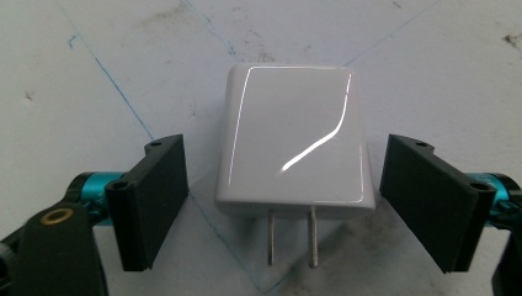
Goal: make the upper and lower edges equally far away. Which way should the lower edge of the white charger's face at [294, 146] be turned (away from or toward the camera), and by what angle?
Turn it 22° away from the camera.
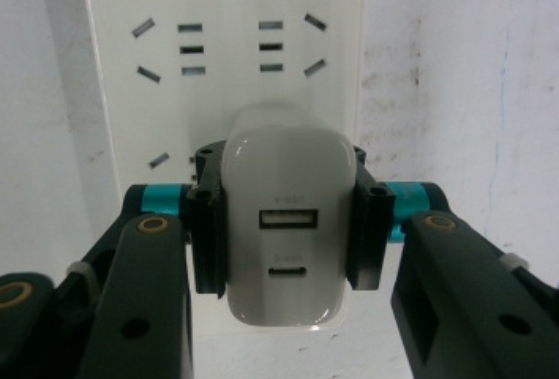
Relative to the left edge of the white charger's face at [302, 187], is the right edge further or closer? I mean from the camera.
Further.
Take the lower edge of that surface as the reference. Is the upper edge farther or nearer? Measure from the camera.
Nearer.
